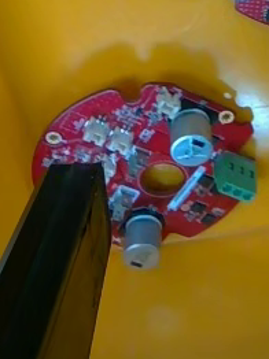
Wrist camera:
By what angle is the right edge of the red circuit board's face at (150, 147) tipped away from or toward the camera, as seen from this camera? 3° toward the camera
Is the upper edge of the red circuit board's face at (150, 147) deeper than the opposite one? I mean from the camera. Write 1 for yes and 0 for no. 0
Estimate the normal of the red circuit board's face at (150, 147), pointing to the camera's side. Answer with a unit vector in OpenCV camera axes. x=-0.05, y=0.75, z=-0.65
